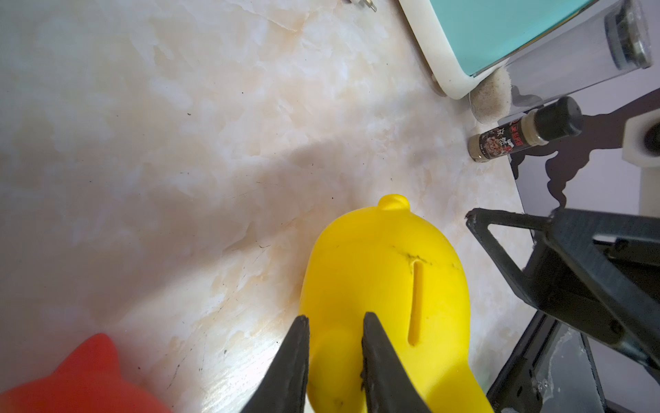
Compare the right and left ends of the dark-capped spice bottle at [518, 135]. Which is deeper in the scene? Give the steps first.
Ends: right [581, 111]; left [469, 153]
Axis, left to right (right, down, forward): (0.45, -0.15, -0.88)
Result: The left end

